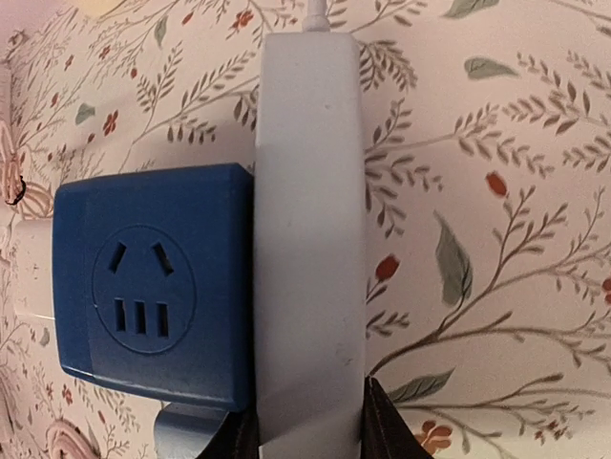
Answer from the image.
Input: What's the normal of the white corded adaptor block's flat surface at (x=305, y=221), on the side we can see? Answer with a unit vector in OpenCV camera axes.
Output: (-0.03, -0.11, -0.99)
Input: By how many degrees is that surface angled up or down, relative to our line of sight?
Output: Up by 8°
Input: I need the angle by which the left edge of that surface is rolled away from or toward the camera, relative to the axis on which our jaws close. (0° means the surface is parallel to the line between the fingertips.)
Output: Away by 1°
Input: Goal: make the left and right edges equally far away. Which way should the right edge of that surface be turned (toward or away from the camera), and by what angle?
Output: Turn it away from the camera by 2°
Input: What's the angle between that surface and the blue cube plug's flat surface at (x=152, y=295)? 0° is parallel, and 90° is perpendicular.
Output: 5°
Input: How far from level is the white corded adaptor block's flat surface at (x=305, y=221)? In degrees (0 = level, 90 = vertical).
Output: 18°
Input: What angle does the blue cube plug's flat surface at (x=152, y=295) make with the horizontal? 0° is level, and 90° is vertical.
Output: 14°
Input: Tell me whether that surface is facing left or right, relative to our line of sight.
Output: Left
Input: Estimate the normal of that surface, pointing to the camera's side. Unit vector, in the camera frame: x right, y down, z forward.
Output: (-0.11, -0.09, -0.99)
